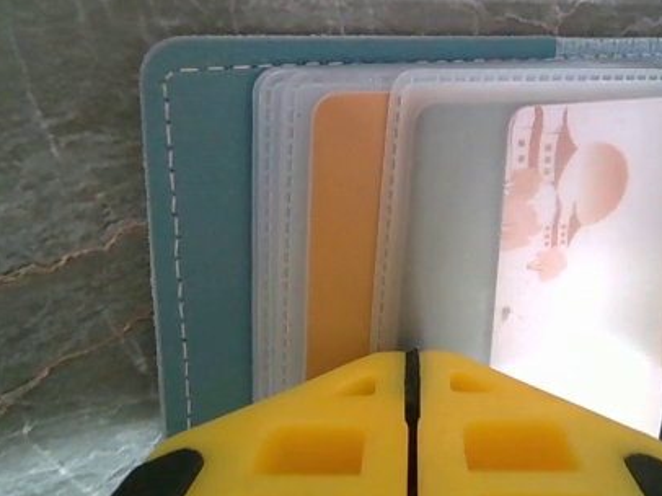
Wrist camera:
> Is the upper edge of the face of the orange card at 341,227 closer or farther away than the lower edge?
Closer.
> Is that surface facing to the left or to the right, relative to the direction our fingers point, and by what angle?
16° right.
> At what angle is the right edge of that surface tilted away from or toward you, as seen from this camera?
11° away.
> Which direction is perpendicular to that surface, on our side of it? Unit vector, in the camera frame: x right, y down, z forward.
[0.16, 0.45, -0.88]
